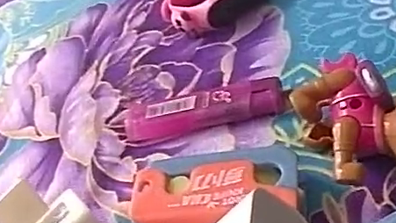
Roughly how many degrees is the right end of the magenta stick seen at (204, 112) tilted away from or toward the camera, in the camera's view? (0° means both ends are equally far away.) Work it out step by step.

Ends: right (285, 92); left (124, 133)
Axis, left to right (right, down, forward): x=0.93, y=-0.22, z=-0.31
Result: toward by 18 degrees

